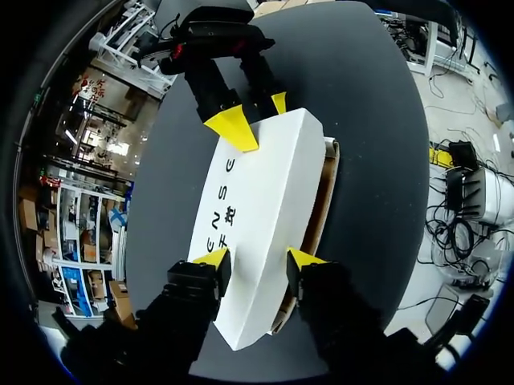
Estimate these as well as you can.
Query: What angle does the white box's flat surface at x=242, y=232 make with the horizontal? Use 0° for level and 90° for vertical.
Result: 14°.
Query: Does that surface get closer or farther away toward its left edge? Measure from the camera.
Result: Farther away.
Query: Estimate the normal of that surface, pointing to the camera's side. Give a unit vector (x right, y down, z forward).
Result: x=-0.70, y=-0.21, z=-0.69
